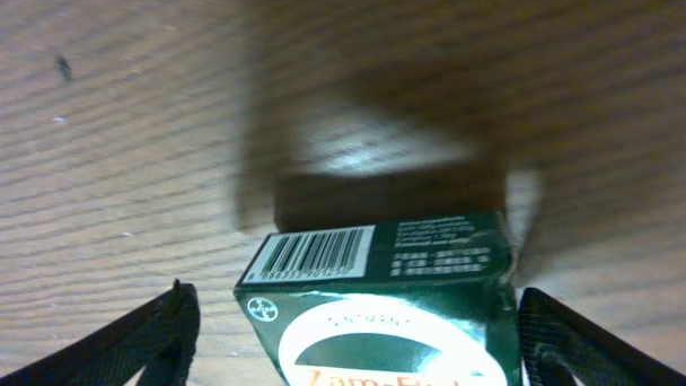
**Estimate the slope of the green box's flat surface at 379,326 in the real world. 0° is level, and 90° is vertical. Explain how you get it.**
Normal (right, down, forward): (-0.26, 0.43, -0.87)
Up: (-0.22, 0.47, -0.85)
Result: 3°.

